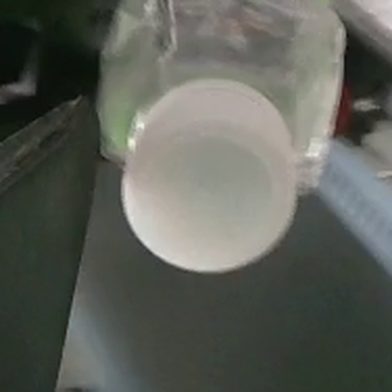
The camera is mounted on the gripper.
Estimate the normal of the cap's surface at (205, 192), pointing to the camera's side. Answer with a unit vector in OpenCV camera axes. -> [-0.07, 0.39, -0.92]
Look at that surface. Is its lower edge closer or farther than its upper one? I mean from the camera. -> Farther
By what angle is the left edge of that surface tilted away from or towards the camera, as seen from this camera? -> Away from the camera by 4°
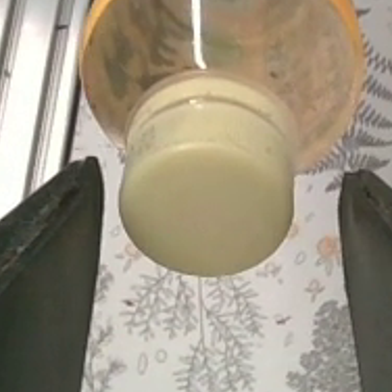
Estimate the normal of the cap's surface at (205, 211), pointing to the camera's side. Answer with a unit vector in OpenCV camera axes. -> [-0.02, 0.62, -0.78]
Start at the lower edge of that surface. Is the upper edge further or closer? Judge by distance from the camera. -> Closer
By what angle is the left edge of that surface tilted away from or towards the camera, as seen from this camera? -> Away from the camera by 1°
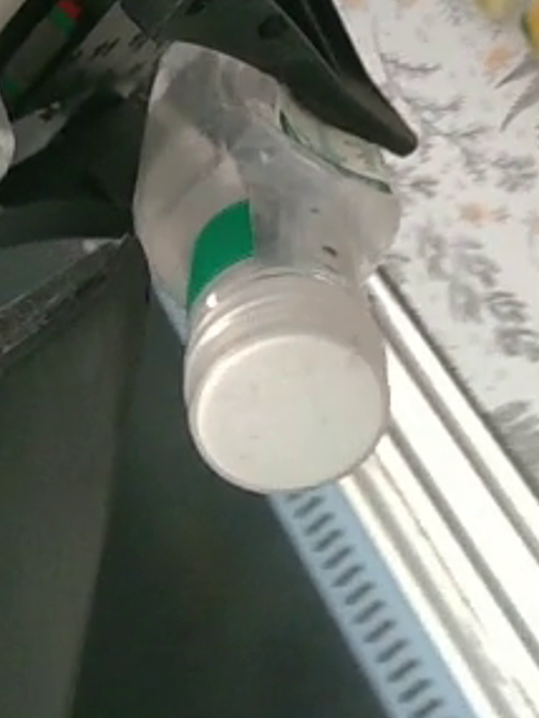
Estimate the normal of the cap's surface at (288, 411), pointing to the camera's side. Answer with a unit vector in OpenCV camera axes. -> [0.04, 0.51, -0.86]
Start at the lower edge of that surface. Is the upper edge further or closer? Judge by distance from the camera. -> Closer
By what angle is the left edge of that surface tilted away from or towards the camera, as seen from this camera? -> Towards the camera by 4°
